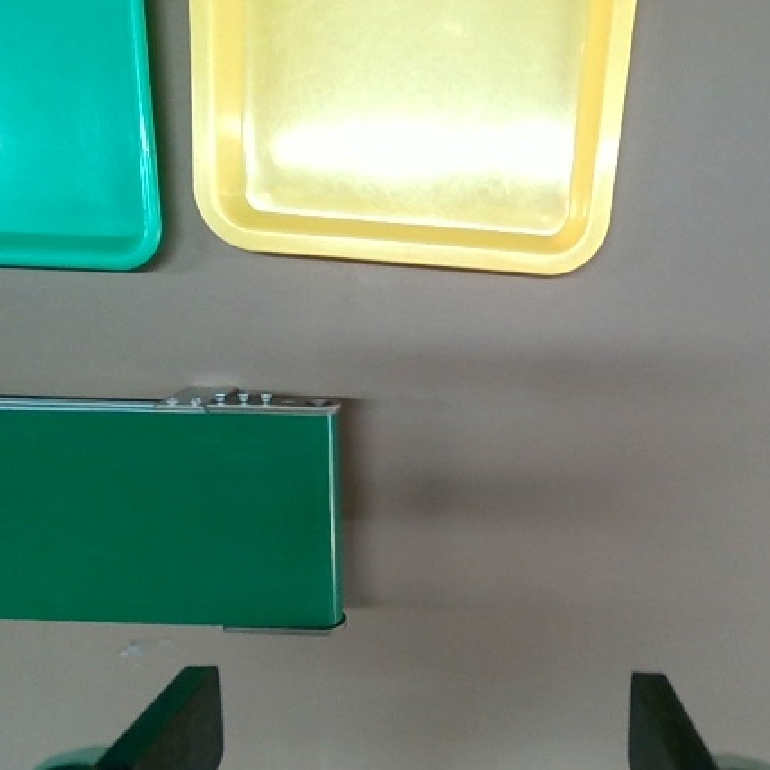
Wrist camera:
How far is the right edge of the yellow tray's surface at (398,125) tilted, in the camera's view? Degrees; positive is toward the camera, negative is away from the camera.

6

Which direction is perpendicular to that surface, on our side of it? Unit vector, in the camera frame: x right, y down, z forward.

x=-0.13, y=0.21, z=-0.97

